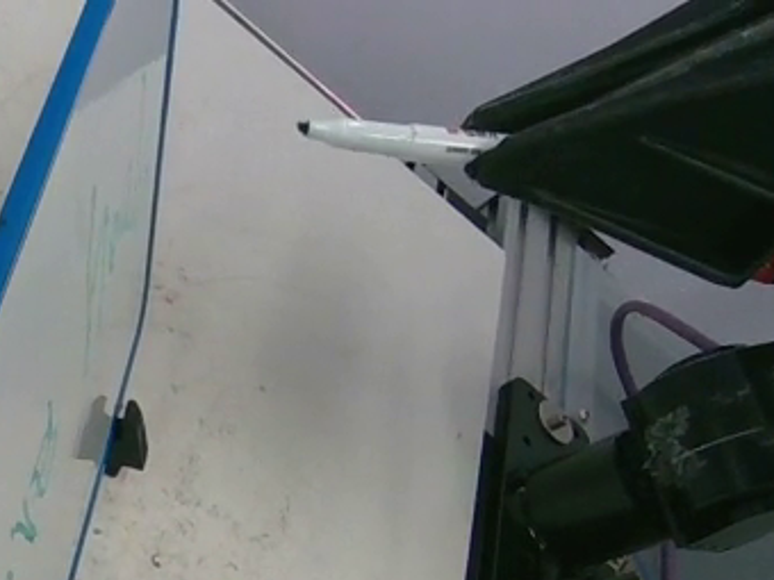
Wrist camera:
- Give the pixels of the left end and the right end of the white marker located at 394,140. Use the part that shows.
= 298,127 and 497,153
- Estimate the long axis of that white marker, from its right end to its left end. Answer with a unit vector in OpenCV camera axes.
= (-0.91, -0.18, -0.38)
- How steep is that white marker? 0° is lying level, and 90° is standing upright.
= 23°
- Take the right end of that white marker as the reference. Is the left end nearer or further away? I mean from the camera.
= Nearer
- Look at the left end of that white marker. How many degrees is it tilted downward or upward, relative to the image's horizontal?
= 7° up
